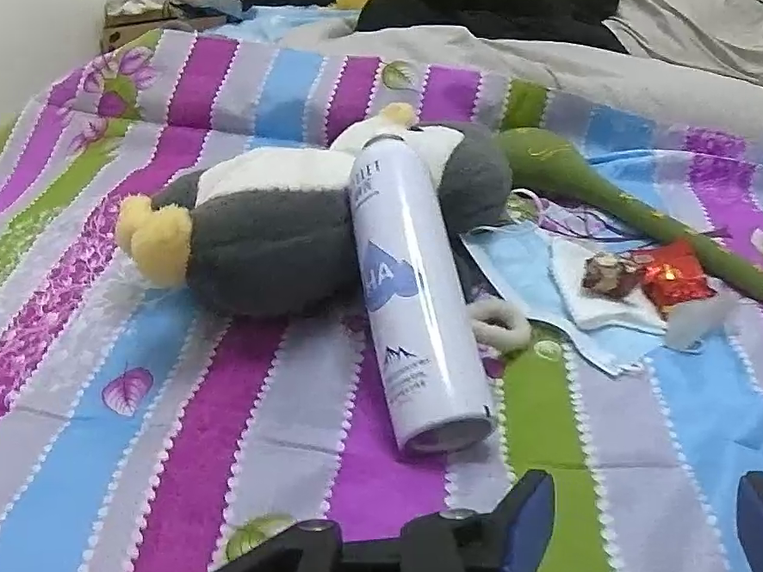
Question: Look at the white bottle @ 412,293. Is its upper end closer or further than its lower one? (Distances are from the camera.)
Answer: Further

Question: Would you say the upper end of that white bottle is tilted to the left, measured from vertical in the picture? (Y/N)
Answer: Y

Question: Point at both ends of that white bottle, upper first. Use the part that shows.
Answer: 382,135 and 452,450

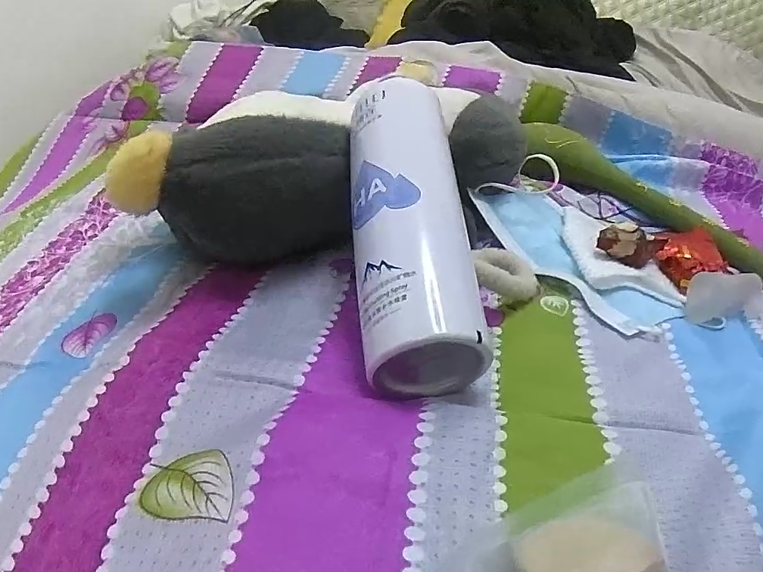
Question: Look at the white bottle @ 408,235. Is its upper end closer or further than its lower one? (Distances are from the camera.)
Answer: Further

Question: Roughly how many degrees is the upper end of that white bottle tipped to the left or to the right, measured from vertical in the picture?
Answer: To the left by 6°

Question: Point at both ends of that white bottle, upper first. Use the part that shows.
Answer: 397,76 and 428,396

